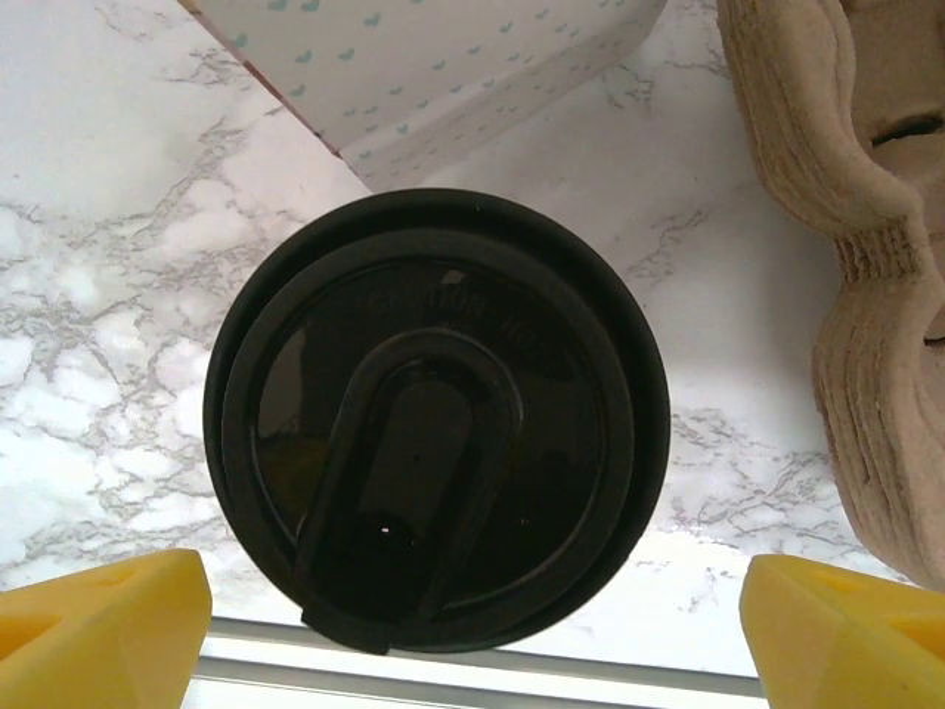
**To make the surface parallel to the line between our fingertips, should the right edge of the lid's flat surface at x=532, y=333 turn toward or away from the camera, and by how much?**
turn it away from the camera by 4 deg

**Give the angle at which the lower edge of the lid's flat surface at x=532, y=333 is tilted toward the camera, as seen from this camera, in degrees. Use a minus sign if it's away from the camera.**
-5

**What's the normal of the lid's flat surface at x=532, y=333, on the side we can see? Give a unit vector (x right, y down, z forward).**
(-0.08, 0.12, -0.99)

